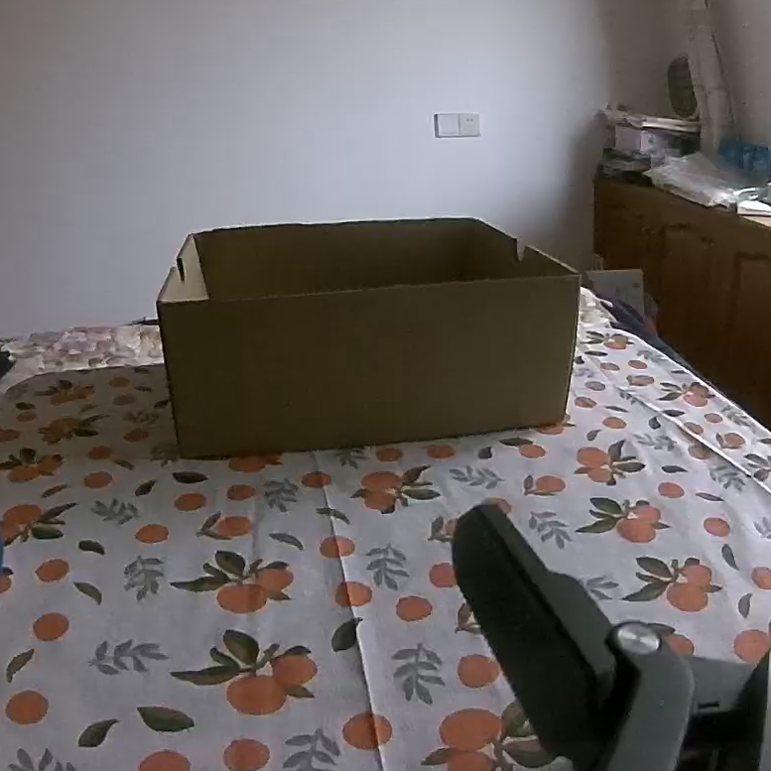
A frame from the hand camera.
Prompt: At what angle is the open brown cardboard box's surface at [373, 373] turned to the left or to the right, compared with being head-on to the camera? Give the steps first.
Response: Normal (right, down, forward): [0.21, 0.46, -0.86]
Result: 13 deg to the right

